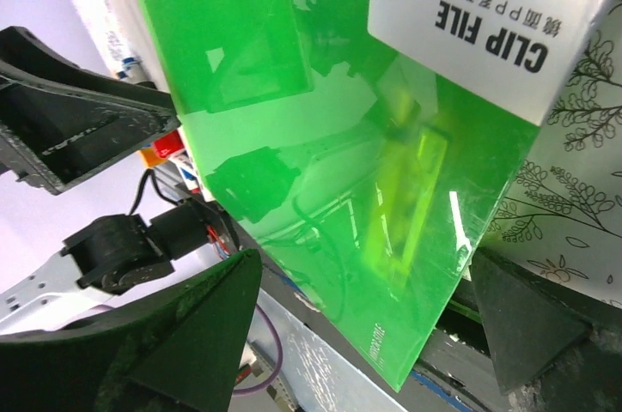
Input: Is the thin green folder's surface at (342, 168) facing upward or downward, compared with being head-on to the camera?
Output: down
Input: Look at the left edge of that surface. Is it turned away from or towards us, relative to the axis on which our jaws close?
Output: away
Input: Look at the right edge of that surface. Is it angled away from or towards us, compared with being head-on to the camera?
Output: towards
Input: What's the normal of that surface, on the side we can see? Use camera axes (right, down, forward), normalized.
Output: (-0.78, 0.46, -0.43)
